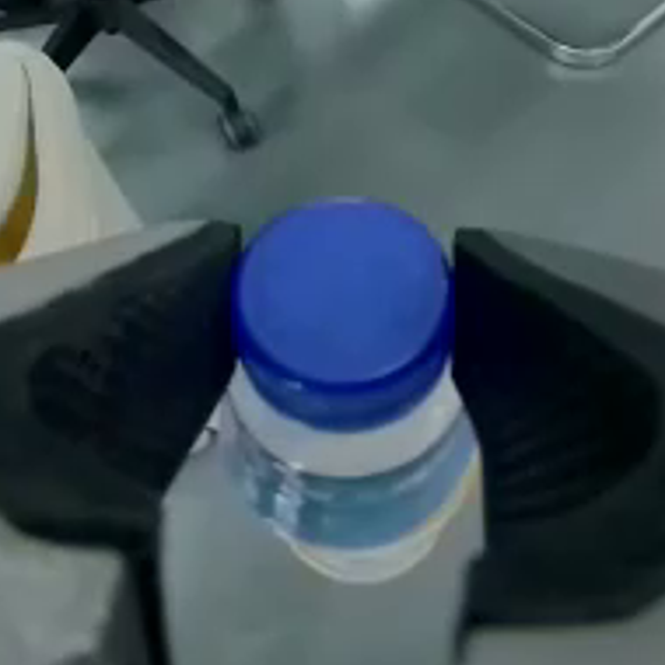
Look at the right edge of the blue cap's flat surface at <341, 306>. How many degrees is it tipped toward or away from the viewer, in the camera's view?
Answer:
0 deg.
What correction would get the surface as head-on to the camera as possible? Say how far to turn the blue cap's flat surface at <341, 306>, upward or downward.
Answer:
Turn it 15 deg down.
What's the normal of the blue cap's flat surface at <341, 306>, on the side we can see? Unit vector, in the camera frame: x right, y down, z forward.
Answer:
(-0.01, -0.21, -0.98)
